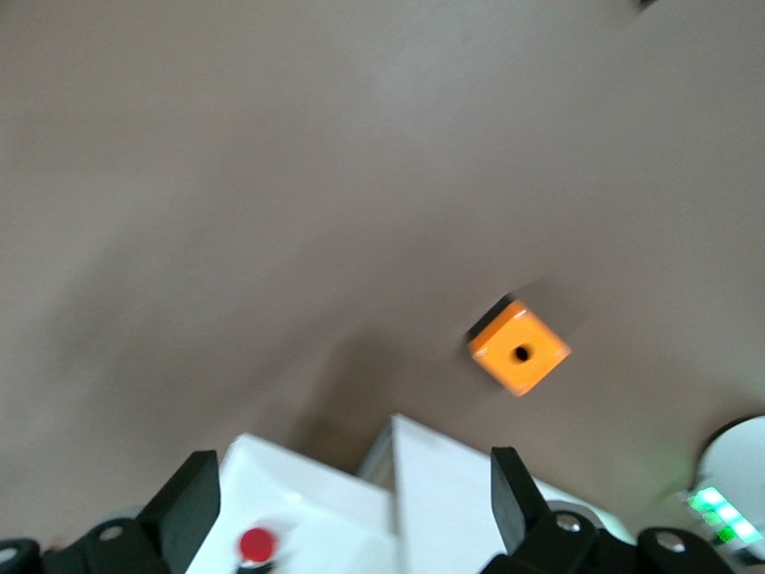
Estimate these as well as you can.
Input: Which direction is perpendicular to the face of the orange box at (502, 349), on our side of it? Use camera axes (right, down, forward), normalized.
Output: x=-0.04, y=0.26, z=-0.96
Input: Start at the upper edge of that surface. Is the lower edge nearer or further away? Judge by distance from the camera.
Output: further away
